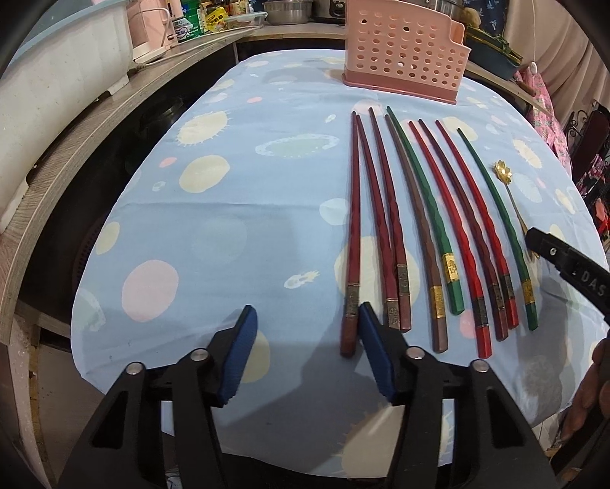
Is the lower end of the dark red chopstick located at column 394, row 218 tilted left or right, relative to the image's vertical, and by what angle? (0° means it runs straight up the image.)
Right by 9 degrees
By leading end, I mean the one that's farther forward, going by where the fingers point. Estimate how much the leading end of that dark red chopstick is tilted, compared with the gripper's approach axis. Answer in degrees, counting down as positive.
-46
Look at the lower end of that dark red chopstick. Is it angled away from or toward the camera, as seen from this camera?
Toward
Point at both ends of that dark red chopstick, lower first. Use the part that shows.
column 404, row 331 and column 370, row 108
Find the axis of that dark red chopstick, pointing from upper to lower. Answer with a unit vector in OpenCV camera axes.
x=-0.09, y=0.86, z=-0.50
